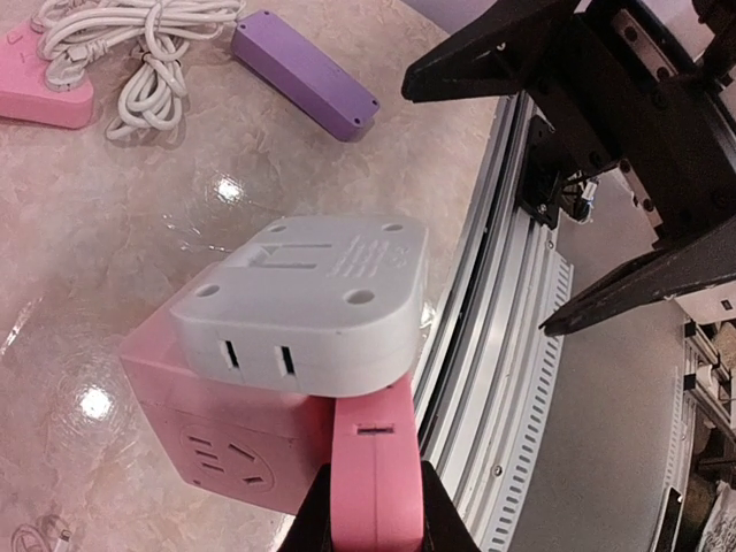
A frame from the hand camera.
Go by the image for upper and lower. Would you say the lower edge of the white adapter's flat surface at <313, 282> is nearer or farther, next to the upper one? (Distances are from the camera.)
Nearer.
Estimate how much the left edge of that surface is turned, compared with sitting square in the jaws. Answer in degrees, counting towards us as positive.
-3
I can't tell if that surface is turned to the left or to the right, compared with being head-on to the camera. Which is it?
Left.
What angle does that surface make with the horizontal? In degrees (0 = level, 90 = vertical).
51°.
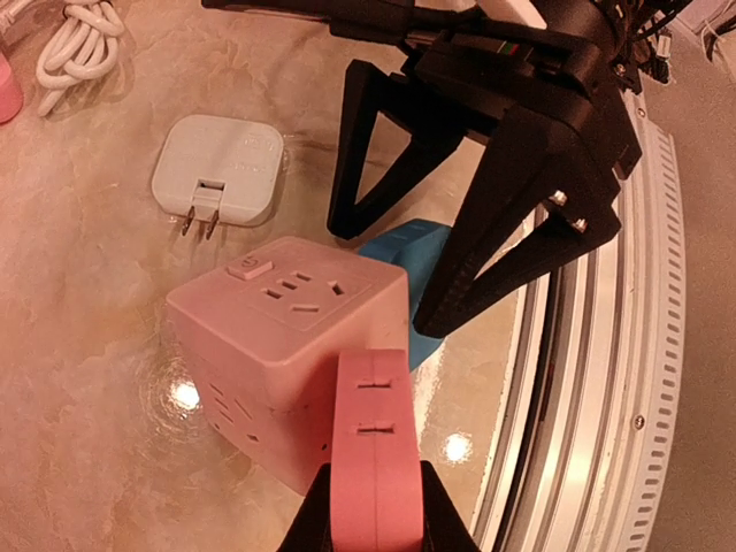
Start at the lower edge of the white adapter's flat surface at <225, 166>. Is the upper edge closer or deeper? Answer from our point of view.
Deeper.
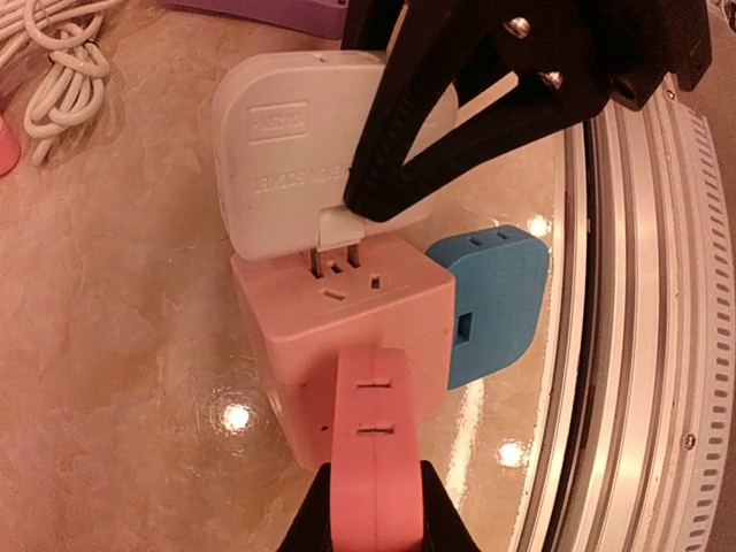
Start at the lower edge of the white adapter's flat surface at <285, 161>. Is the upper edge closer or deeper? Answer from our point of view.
Closer.
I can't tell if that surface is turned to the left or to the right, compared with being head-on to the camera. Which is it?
Right.
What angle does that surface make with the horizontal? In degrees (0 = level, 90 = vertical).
58°.
